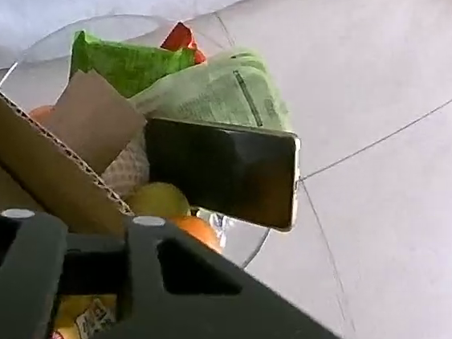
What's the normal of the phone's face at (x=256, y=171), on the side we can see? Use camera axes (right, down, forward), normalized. x=-0.51, y=0.28, z=-0.81
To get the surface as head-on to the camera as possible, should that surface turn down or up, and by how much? Turn it 19 degrees up.
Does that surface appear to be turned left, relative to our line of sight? Yes.
